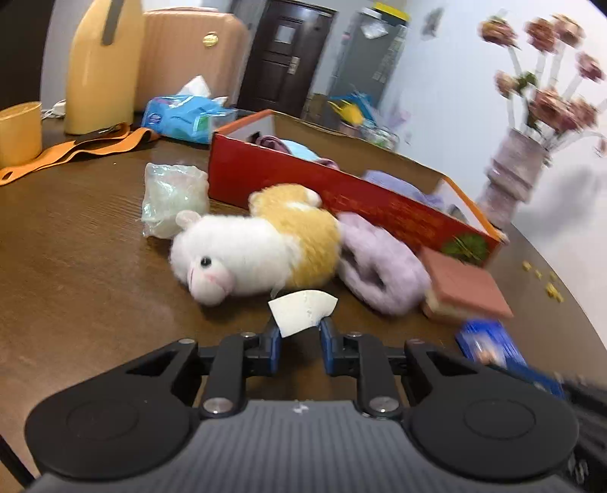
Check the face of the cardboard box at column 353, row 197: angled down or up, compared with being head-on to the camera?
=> down
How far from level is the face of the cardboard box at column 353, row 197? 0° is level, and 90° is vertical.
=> 87 degrees
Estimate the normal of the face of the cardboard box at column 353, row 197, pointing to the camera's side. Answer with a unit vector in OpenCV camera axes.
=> [-0.15, 0.57, -0.81]
